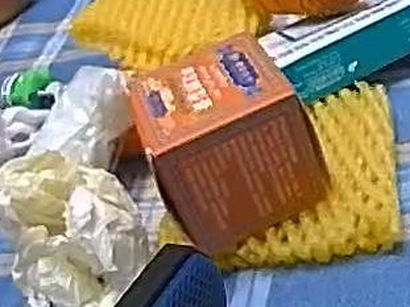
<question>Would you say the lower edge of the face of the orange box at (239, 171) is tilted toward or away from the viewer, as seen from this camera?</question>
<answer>Away.</answer>
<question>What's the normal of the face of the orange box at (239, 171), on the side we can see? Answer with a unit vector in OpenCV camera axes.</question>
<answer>(0.28, 0.52, -0.81)</answer>
